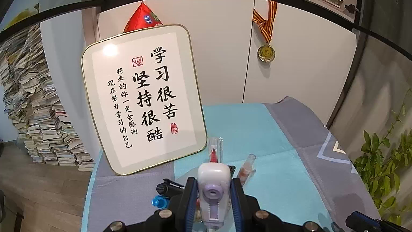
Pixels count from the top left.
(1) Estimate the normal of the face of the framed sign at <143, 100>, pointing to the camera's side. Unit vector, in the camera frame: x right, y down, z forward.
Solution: x=0.35, y=0.15, z=-0.92
